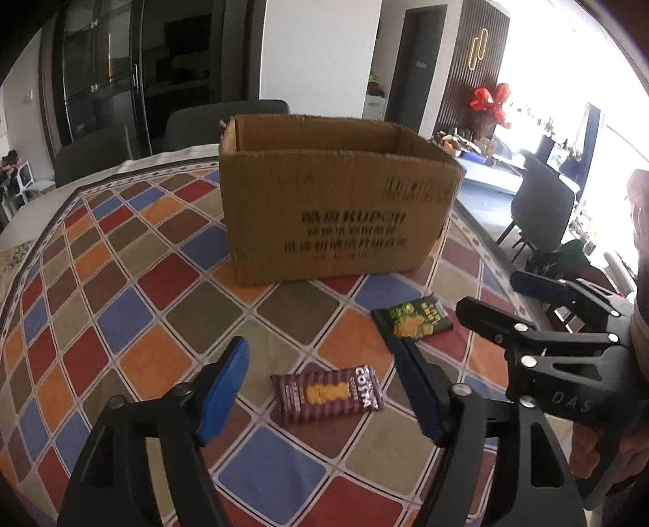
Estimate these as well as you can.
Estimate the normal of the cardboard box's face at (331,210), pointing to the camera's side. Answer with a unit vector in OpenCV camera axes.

(0.21, 0.72, -0.66)

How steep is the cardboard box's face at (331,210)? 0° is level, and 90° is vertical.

90 degrees

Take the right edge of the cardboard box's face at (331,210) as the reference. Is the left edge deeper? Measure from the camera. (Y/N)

N

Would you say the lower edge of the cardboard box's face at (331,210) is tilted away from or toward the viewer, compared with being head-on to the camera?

Away

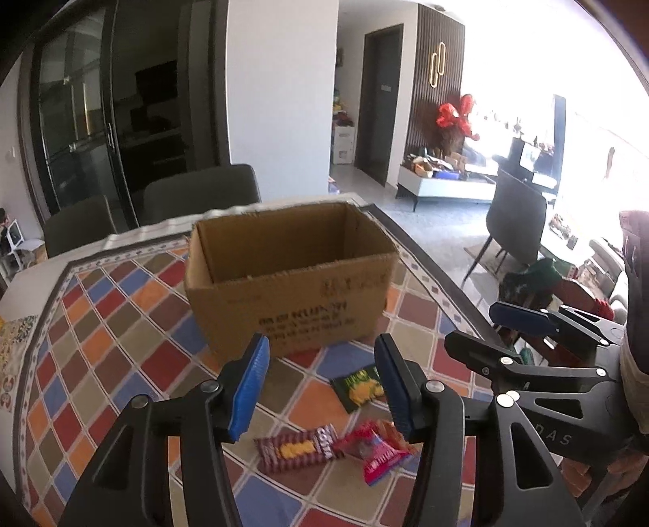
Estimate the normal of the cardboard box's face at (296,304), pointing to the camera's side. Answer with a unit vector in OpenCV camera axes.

(0.32, 0.60, -0.74)

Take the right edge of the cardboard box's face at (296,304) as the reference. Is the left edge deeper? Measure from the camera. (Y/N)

N

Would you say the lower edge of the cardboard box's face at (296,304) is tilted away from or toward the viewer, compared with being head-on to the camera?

Away

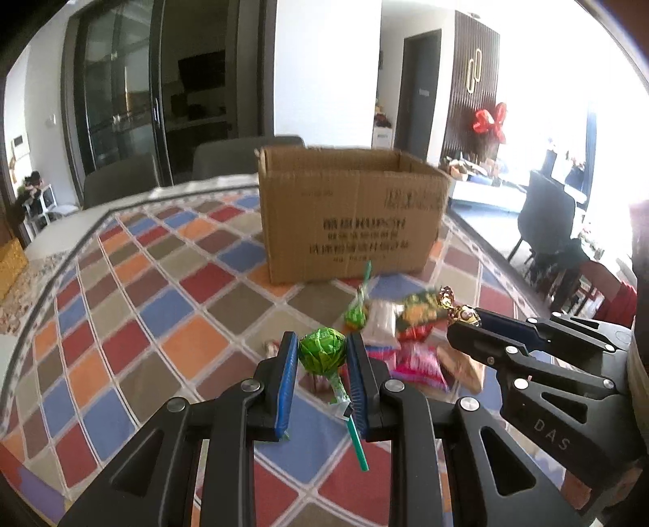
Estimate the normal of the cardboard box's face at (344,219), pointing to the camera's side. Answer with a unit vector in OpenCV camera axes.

(0.18, 0.61, -0.77)

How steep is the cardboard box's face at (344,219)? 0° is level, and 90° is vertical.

90 degrees

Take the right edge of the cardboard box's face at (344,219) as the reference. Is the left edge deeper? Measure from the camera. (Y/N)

N

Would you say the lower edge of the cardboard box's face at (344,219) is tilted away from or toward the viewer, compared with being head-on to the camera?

Away

